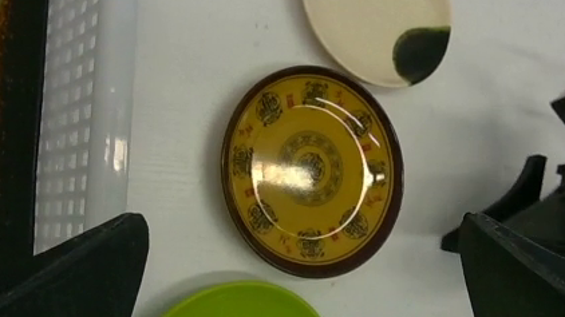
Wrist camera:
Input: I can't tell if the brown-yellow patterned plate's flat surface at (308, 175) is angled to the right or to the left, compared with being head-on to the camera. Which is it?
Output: To the right.
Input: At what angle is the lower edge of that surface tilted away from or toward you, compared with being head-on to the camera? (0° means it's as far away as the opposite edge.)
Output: Toward me by 6 degrees.
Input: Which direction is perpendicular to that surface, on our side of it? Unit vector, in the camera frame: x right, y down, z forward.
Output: [0.44, -0.12, -0.89]
